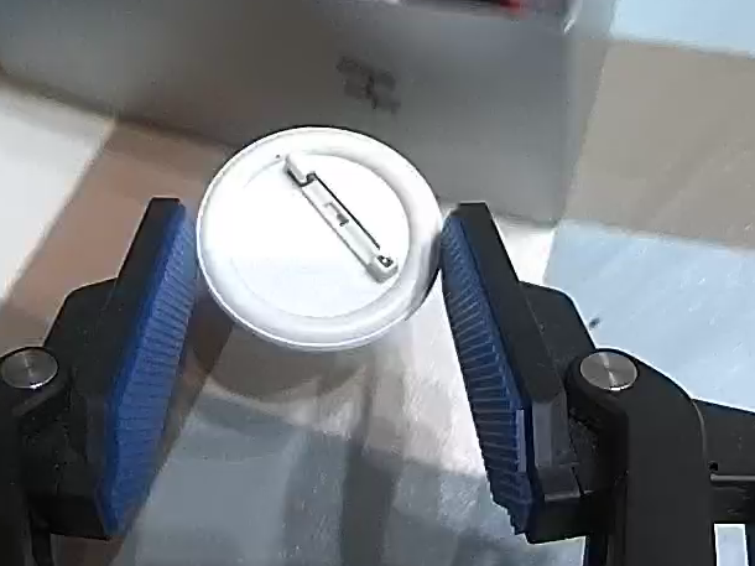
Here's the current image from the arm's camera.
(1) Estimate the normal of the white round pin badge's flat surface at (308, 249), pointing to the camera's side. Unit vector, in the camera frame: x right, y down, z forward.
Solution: x=0.09, y=-0.32, z=-0.94
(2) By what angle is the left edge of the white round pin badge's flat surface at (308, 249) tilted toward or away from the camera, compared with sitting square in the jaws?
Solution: Toward by 1 deg
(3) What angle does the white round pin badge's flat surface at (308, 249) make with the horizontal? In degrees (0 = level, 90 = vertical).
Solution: 15 deg
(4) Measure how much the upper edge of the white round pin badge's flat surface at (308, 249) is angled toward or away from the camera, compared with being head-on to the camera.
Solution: Away by 21 deg
